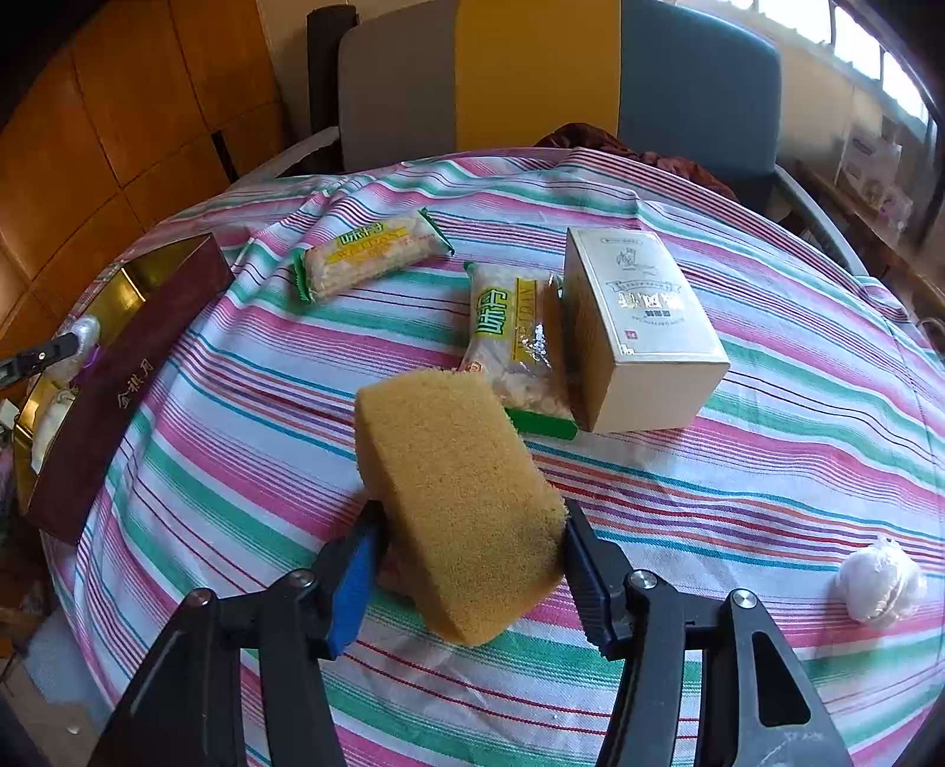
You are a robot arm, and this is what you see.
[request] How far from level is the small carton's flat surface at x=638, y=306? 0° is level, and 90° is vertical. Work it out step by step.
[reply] Normal (right, down, forward): (-0.12, -0.60, -0.79)
Up: (-0.06, -0.60, -0.80)
Result: 3°
